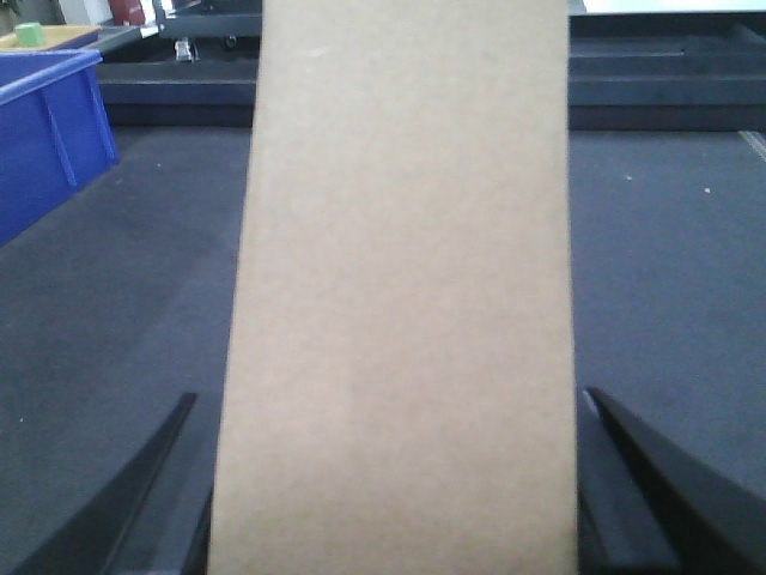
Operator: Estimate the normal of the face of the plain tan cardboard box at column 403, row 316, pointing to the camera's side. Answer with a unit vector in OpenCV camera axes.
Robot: [-0.03, -0.13, -0.99]
